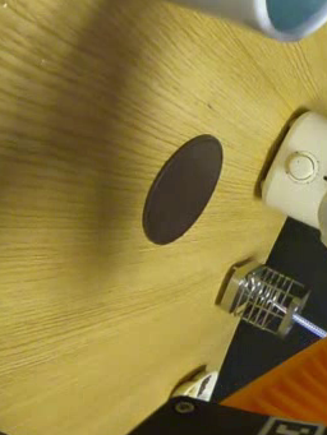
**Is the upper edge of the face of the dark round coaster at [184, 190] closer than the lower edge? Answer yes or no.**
Yes

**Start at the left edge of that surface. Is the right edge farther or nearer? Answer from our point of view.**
Farther

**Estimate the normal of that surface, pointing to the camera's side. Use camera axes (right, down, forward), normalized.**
x=0.73, y=0.44, z=-0.53

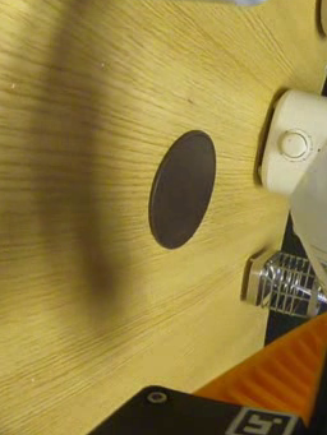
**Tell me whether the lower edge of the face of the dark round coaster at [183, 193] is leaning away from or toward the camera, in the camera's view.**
Away

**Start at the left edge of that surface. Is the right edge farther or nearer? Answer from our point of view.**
Farther

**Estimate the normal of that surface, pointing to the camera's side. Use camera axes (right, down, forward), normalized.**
x=0.81, y=0.26, z=-0.53

